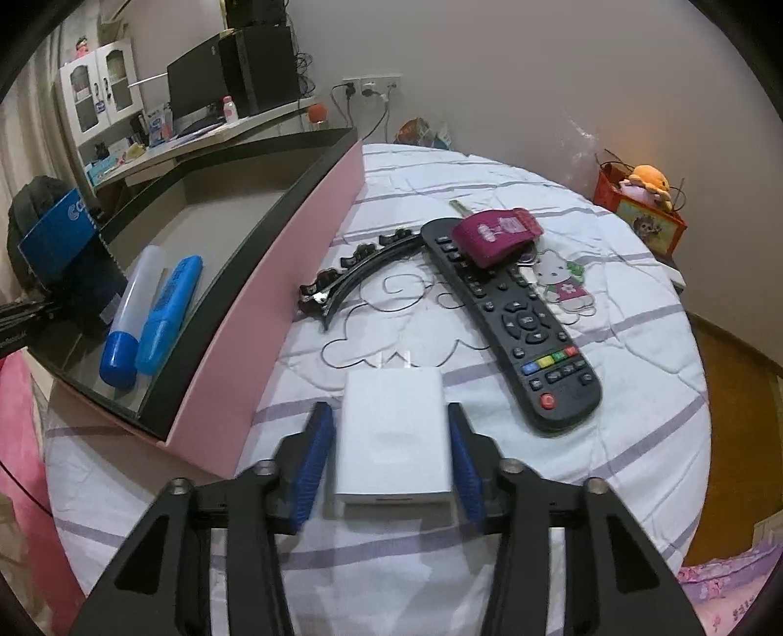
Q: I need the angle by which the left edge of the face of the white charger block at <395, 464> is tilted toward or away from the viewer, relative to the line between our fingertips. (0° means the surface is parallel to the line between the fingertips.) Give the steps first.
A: Normal (right, down, forward): x=-0.03, y=-0.69, z=-0.72
Line between the fingertips: x=1.00, y=0.00, z=0.02
Result: away by 3°
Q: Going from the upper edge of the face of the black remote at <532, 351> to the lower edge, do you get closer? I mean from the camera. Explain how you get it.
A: Normal (right, down, forward): x=-0.03, y=-0.64, z=-0.77
Result: yes
